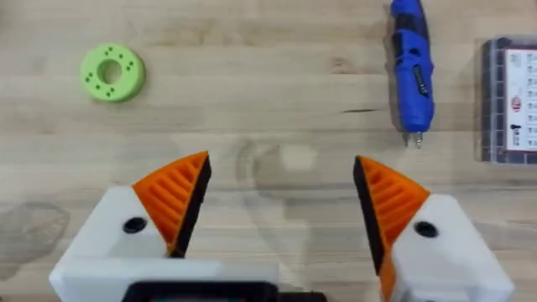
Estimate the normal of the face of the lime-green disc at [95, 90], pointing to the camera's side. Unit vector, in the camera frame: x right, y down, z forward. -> (-0.01, -0.04, -1.00)
